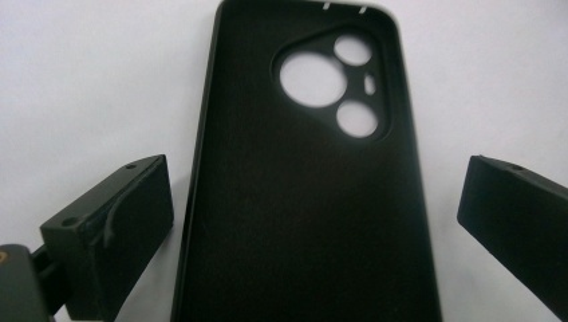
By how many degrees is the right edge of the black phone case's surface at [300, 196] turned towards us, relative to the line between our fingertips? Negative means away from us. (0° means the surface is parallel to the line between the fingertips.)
-7
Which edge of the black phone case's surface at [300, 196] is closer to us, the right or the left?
the left edge
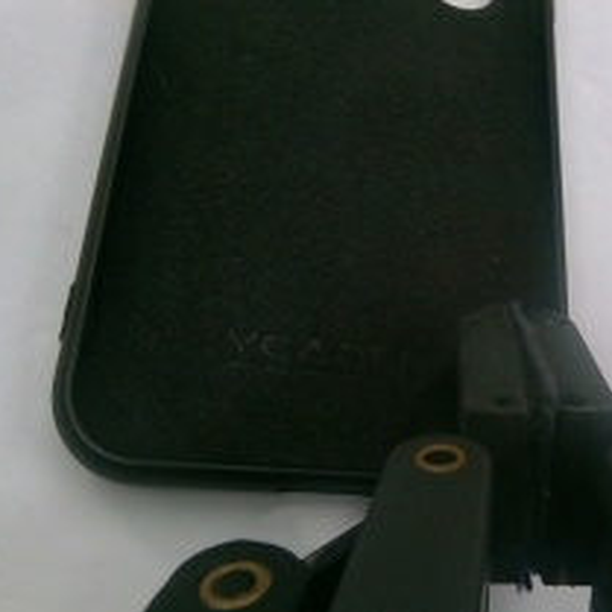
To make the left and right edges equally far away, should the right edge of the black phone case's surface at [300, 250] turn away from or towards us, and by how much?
turn it 6° towards us
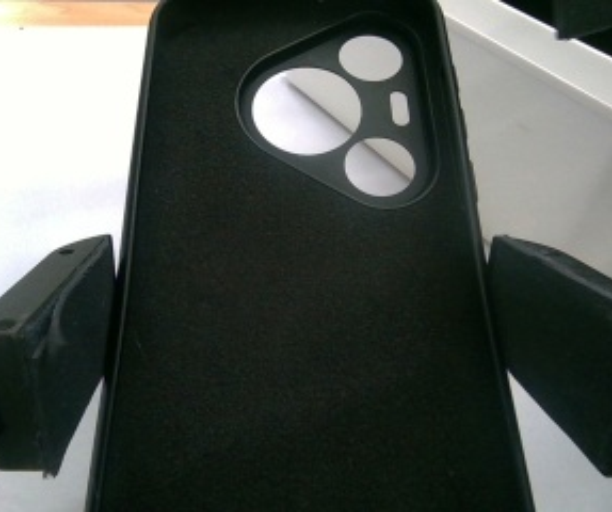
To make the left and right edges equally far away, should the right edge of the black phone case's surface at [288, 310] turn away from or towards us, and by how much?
turn it 4° towards us
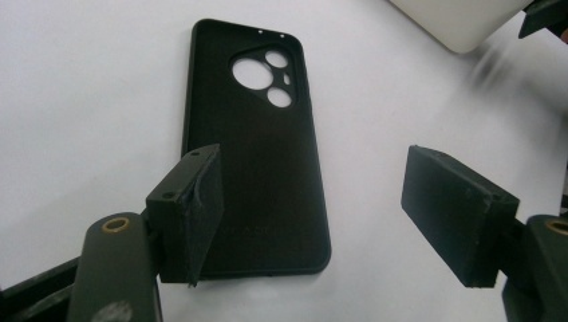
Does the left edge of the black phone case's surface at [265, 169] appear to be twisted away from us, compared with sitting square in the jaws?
no
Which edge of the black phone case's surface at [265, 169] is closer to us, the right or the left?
the left edge
